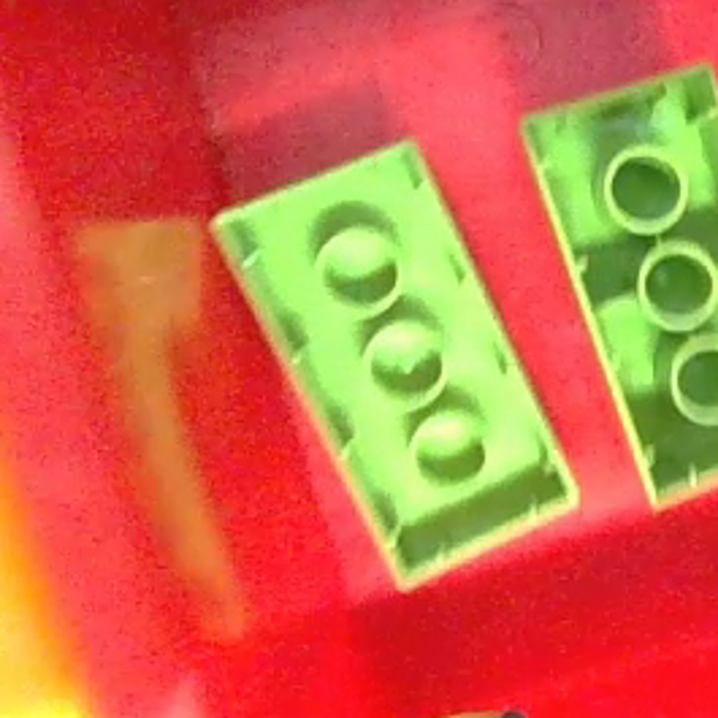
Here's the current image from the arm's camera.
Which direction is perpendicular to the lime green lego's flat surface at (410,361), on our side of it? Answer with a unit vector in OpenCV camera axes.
(-0.05, 0.13, -0.99)

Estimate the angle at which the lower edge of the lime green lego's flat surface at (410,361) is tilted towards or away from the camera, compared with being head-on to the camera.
away by 8°

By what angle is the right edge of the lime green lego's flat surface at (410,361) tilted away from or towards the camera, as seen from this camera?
0°

